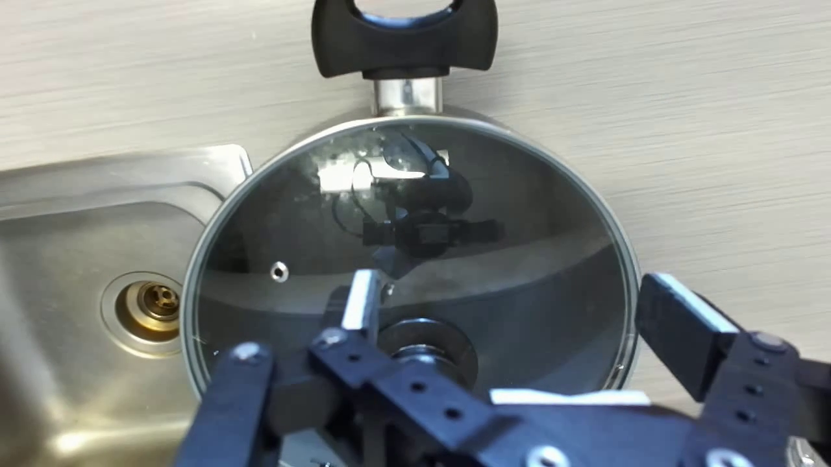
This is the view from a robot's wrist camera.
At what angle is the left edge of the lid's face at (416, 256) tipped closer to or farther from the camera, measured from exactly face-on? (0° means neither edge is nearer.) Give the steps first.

Normal (right, down, forward): [0.07, 0.30, -0.95]
Result: closer by 4 degrees

